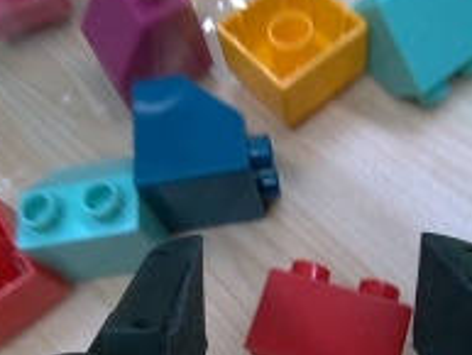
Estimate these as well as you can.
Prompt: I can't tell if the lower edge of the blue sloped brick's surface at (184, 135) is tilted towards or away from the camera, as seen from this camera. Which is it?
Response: Towards

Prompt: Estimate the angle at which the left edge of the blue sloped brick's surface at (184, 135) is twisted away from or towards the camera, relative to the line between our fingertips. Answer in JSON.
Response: {"direction": "away", "degrees": 7}

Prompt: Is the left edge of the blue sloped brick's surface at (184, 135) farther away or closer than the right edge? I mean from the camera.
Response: Farther away

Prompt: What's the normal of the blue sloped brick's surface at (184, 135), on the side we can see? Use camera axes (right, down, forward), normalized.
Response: x=-0.16, y=-0.42, z=-0.89

